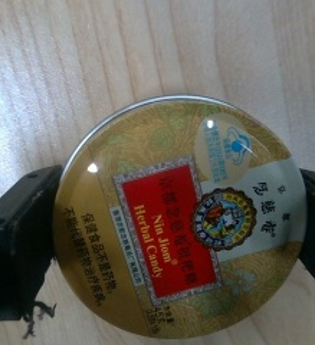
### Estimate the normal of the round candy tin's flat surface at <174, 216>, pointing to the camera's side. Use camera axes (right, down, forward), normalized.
x=0.07, y=0.21, z=-0.97

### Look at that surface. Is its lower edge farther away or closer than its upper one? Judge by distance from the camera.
farther away

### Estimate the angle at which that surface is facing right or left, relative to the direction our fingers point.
1° right

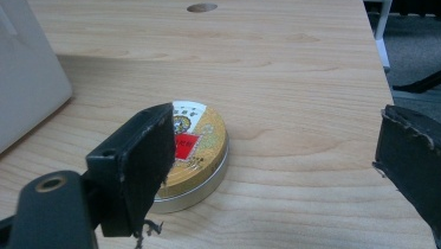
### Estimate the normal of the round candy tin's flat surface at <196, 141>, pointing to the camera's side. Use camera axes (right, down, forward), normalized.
x=-0.13, y=-0.74, z=-0.66

